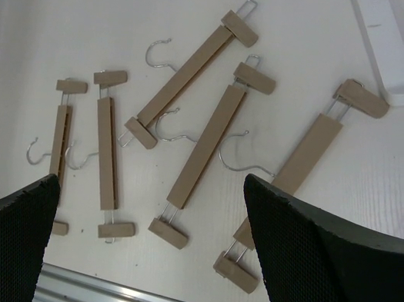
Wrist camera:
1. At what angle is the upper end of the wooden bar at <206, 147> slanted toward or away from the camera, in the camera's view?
toward by 3 deg
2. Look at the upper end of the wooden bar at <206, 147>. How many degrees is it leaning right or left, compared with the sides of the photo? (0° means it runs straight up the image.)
right by 29 deg
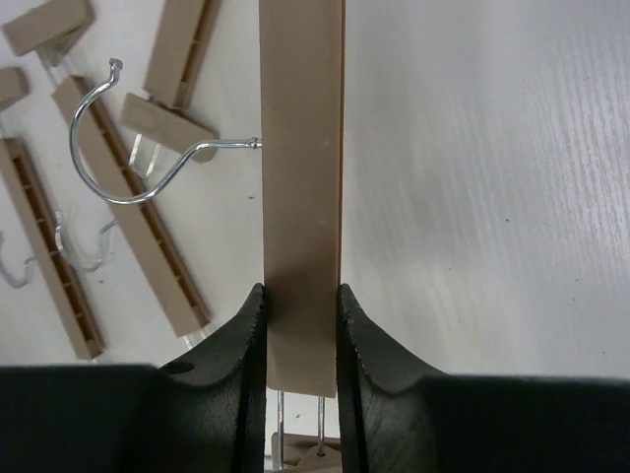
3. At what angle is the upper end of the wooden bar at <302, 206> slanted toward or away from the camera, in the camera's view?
toward by 14 deg
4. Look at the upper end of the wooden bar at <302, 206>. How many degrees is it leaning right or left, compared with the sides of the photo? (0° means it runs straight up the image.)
0 deg
